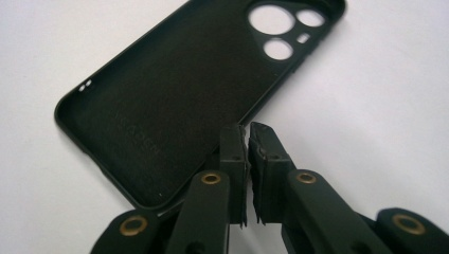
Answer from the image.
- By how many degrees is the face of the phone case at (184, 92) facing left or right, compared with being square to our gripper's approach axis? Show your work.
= Normal (right, down, forward): x=0.04, y=-0.39, z=-0.92
Fingers: x=-0.01, y=-0.31, z=0.95
Result: Right by 2°
